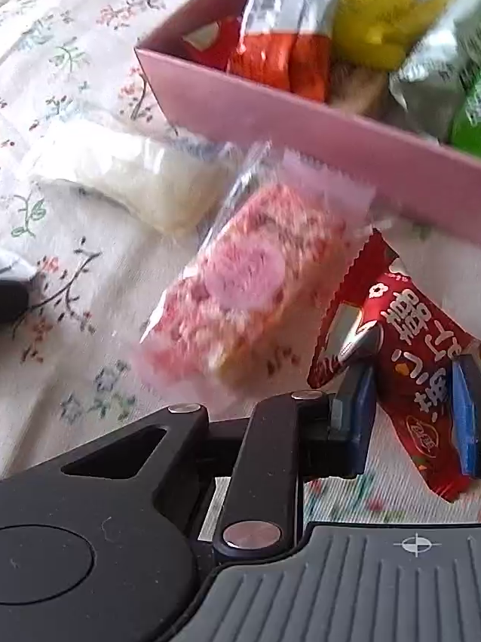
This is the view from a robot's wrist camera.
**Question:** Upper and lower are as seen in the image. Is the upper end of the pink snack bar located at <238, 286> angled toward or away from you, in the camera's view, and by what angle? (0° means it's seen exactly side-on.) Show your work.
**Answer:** Ends: upper <320, 196>; lower <158, 377>
Axis, lower to upper (right, down, forward): x=0.66, y=-0.74, z=0.15
Result: Away from me by 12°.

